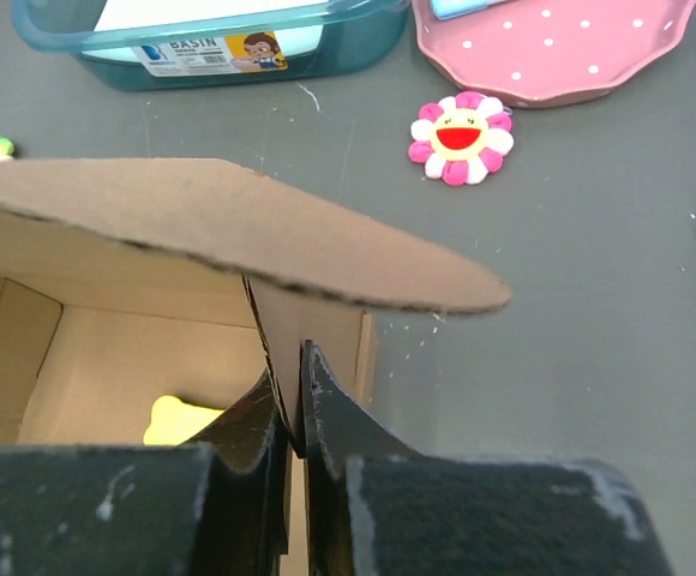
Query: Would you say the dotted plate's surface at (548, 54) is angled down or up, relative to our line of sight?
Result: Up.
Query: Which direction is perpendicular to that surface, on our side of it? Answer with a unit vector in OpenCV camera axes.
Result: [-0.14, -0.36, -0.92]
